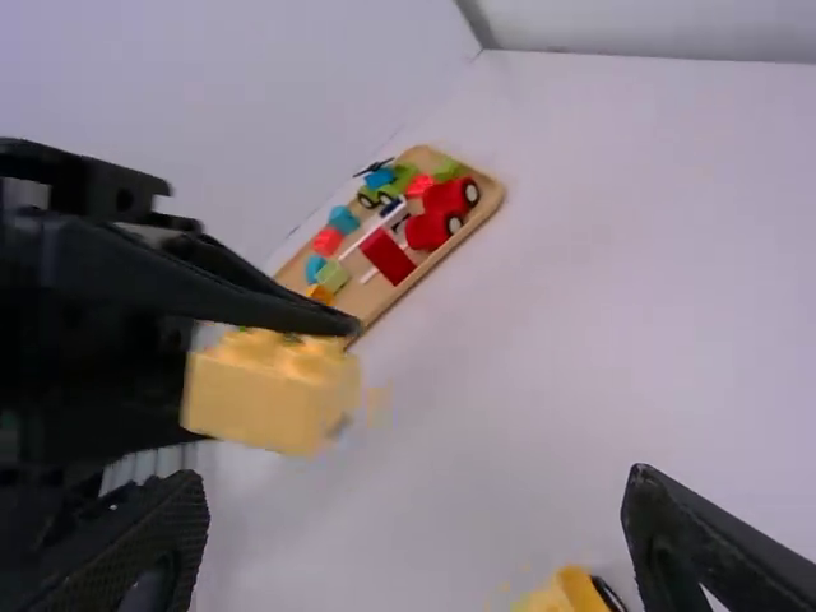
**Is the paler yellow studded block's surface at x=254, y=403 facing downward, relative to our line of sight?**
yes

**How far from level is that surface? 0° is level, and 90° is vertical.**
60°

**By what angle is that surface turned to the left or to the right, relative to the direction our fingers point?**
to the left by 4°

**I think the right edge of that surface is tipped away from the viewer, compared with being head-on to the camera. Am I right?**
no

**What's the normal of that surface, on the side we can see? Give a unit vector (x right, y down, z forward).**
(-0.07, 0.15, -0.99)

